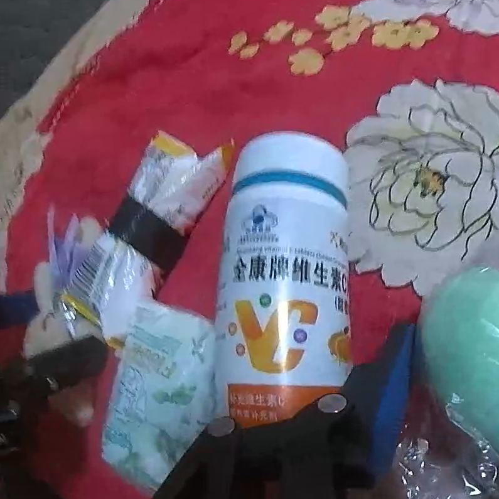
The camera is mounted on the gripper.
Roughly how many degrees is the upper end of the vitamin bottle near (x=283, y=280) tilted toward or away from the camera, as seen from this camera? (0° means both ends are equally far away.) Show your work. Ends: upper (x=295, y=131); lower (x=291, y=428)
Axis, lower to upper (right, down, forward): [0.09, -0.92, 0.38]
Result: 21 degrees away from the camera.
